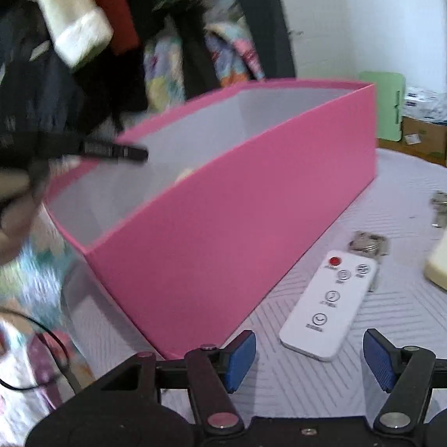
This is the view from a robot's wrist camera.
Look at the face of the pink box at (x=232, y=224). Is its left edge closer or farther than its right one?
closer
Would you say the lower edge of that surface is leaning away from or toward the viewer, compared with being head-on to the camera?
away from the viewer
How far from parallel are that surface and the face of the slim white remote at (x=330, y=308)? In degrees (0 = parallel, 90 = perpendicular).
88 degrees
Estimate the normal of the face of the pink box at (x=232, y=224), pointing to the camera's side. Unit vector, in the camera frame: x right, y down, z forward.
[0.65, 0.25, -0.72]
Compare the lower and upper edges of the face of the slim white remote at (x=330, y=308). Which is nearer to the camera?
the lower edge
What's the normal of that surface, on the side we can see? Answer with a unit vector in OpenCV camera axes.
[-0.35, -0.77, -0.54]
